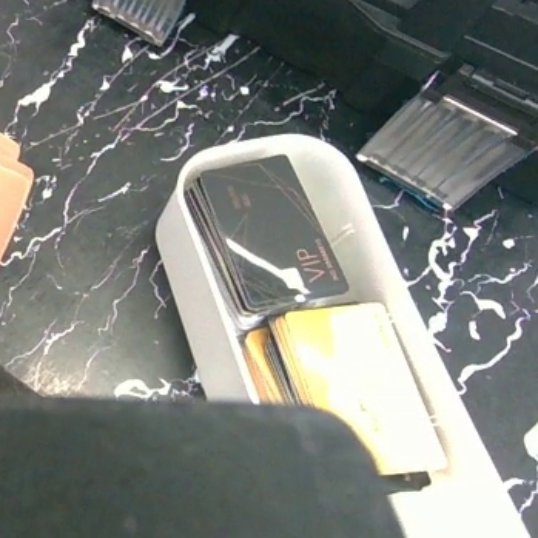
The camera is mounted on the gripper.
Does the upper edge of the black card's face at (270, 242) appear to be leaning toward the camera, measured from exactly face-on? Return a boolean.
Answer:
False
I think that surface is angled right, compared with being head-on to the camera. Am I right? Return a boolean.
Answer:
True
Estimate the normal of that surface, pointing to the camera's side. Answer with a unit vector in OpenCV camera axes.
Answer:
(0.33, -0.30, -0.90)
